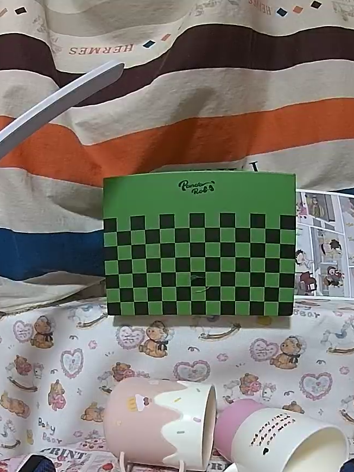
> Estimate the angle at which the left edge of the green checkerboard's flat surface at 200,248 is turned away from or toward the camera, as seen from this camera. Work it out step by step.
Normal (right, down, forward): (-0.12, -0.02, -0.99)
Result: away by 3°
